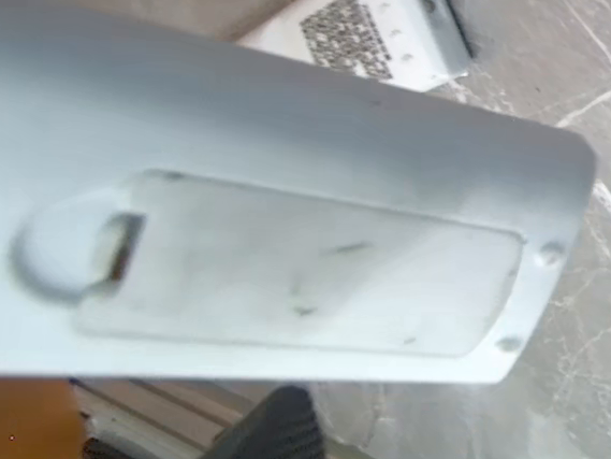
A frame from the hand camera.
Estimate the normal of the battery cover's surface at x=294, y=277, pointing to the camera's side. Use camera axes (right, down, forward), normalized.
[0.08, 0.55, -0.83]
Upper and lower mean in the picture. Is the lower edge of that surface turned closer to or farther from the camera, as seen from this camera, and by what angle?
36° farther from the camera
